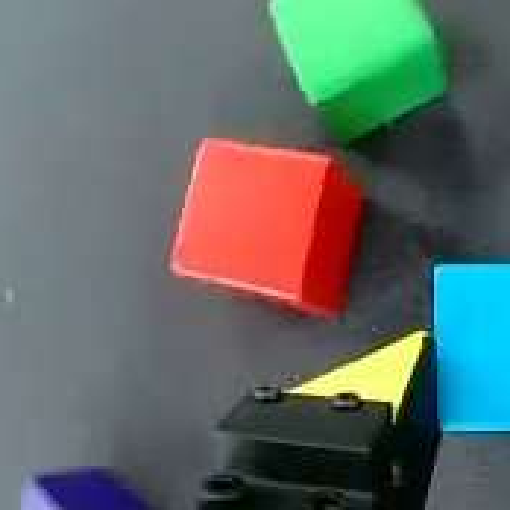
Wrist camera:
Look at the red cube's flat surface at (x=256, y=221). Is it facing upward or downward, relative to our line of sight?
up
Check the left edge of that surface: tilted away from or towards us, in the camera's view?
away
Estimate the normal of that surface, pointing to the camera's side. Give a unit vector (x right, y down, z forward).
[-0.40, -0.16, -0.90]
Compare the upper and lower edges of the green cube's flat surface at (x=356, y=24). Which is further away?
upper
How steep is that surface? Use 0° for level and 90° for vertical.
1 degree
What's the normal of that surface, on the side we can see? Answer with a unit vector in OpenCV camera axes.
[-0.40, -0.14, -0.91]
